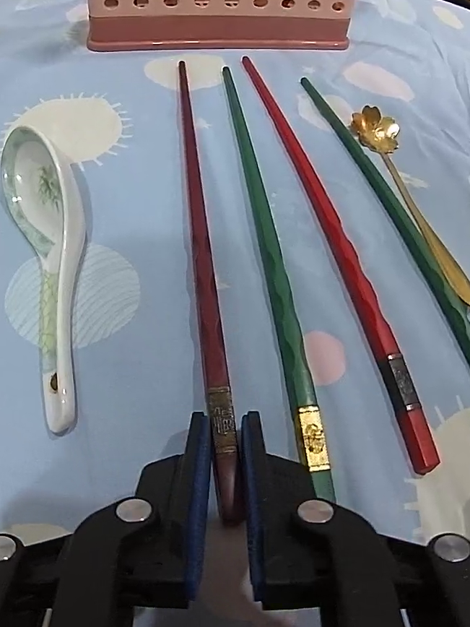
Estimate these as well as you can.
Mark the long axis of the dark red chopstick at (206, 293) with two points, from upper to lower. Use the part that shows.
(180, 61) and (235, 526)

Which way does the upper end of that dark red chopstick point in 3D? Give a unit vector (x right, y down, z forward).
(-0.13, -0.85, 0.51)

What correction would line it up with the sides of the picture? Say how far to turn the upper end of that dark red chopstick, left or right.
Turn it right by 7 deg

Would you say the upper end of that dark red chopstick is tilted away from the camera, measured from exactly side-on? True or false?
True

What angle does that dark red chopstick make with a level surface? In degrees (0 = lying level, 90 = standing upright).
1 deg

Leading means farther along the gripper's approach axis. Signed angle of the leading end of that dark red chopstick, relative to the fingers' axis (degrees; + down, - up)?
-43

